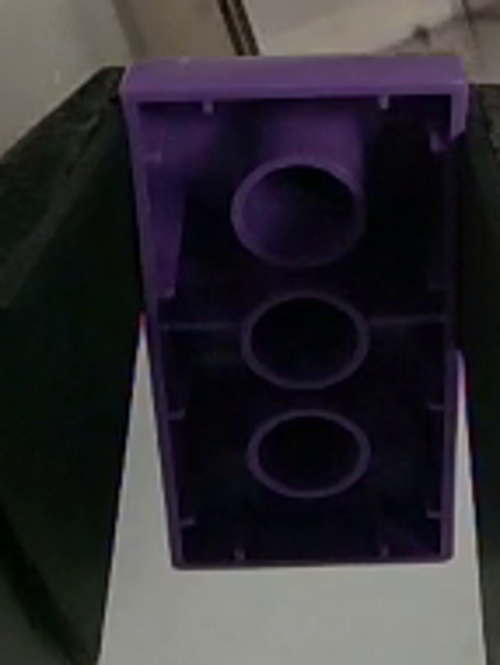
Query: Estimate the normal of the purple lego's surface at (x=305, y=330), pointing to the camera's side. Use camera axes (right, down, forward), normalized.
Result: x=-0.02, y=0.56, z=-0.83
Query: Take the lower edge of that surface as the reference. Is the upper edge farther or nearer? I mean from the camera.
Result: Nearer
